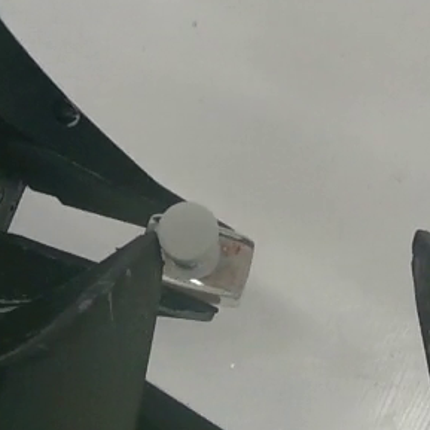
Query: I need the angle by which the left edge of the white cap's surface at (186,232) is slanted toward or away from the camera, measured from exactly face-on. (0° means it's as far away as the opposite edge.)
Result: 6 degrees away from the camera
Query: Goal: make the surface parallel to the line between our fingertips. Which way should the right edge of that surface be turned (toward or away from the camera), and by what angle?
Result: turn it 4 degrees toward the camera
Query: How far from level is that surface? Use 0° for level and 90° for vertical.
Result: 8 degrees
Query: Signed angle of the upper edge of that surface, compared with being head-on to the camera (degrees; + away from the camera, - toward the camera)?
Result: 11
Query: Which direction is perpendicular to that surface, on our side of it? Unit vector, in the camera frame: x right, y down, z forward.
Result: x=-0.06, y=-0.22, z=-0.97
